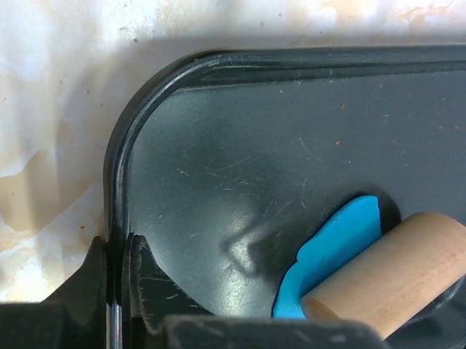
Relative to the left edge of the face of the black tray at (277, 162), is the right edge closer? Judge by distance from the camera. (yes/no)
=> No
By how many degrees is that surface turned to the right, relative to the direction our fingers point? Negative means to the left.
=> 21
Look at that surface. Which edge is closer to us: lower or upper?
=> Upper
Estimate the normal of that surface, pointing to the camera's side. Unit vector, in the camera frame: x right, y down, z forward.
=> [0.57, 0.38, -0.73]
